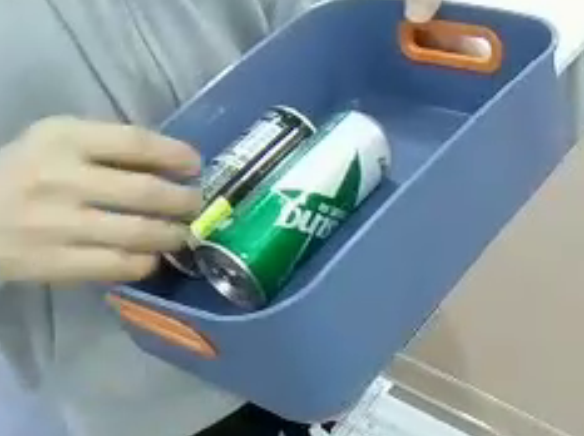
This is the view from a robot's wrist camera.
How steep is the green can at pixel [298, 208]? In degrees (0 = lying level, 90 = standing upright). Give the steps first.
Ends: left [218, 290]; right [381, 128]
Axis, right to left (right, down, forward): [-0.61, 0.62, -0.49]
Up: [-0.24, -0.69, -0.68]
Result: 3 degrees.
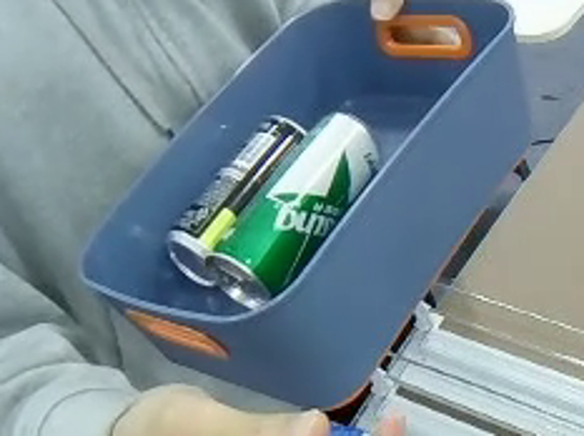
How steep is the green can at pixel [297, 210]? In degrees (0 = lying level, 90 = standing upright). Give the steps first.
Ends: upper [365, 125]; lower [232, 297]
Axis, lower to upper (right, down, forward): [0.56, -0.71, 0.42]
Up: [-0.38, -0.66, -0.65]
Result: 1 degree.
